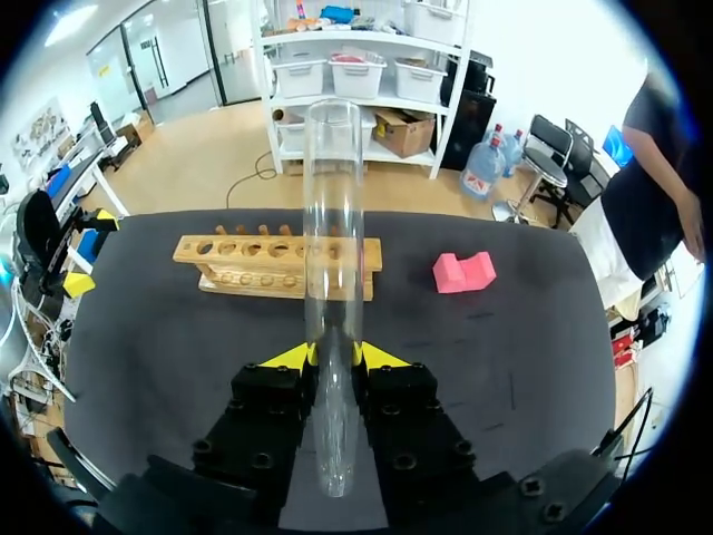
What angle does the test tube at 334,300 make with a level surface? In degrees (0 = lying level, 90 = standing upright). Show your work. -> Ends: lower 338,496; upper 334,99
Axis, upper to lower (right, down, forward): [0.01, 1.00, -0.02]
Up: [0.07, -0.50, -0.86]
Result: 29°
